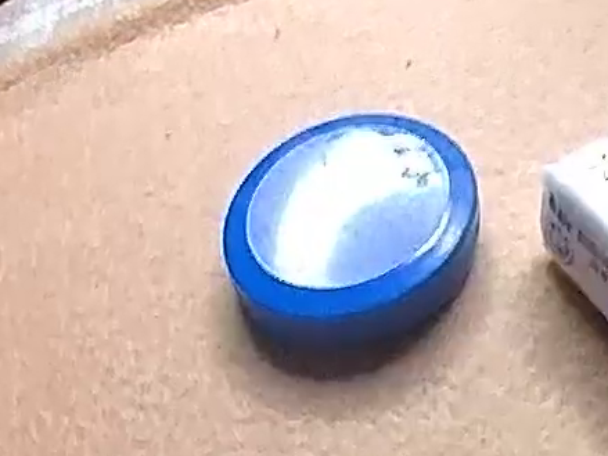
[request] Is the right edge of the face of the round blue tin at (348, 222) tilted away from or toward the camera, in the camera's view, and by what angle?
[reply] Toward the camera by 14°
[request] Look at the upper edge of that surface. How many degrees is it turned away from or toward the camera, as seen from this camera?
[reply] Away from the camera by 41°
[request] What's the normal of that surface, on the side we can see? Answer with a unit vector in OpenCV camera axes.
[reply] [-0.23, -0.64, -0.73]
